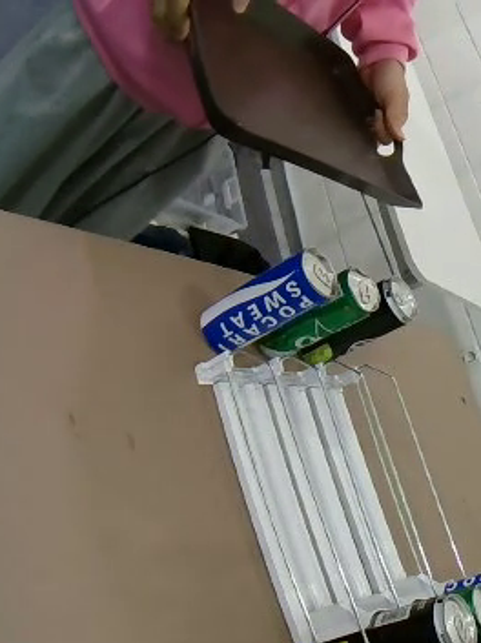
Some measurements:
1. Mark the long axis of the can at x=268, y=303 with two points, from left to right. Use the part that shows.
x=206, y=341 and x=330, y=266
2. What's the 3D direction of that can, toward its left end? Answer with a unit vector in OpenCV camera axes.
(-0.73, 0.44, 0.52)
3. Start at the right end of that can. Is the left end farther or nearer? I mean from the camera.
Farther.
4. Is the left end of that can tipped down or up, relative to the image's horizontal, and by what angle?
31° down.
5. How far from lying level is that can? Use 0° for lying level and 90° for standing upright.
86°.
